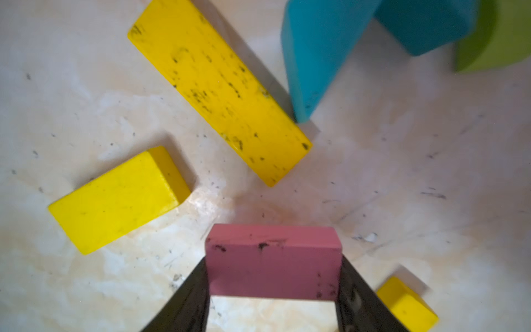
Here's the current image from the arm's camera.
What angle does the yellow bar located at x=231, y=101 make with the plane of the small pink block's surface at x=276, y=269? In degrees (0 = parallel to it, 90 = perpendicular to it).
2 degrees
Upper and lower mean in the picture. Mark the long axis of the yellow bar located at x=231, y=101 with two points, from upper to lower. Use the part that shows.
x=147, y=6 and x=291, y=169
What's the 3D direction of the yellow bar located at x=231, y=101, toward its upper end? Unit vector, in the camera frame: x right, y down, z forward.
(-0.69, -0.71, -0.17)
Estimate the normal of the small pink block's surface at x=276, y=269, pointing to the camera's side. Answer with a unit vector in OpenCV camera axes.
(-0.03, 0.20, -0.98)
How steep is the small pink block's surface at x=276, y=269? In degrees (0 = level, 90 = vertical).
4 degrees
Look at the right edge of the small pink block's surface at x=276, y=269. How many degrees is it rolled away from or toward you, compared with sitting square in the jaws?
Toward by 1 degree
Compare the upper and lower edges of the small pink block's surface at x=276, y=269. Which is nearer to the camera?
Upper
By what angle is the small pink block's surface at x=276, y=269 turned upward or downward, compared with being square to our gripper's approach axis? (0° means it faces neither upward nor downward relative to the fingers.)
Up by 15 degrees
